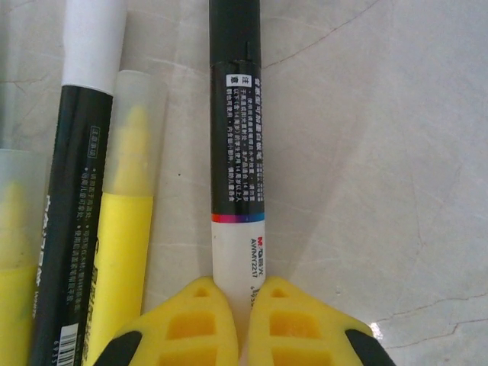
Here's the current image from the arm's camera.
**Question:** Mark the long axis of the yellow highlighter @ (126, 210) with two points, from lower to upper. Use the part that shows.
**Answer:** (107, 364) and (144, 73)

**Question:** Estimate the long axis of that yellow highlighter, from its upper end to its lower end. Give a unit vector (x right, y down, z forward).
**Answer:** [-0.10, 0.99, -0.09]

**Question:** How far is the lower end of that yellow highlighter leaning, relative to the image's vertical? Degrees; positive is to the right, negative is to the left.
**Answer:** -7

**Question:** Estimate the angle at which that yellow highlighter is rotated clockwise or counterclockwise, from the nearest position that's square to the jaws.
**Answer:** 7 degrees CW.

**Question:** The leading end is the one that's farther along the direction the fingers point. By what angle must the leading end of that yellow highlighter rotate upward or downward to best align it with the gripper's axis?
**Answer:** Turn it 59 degrees down.

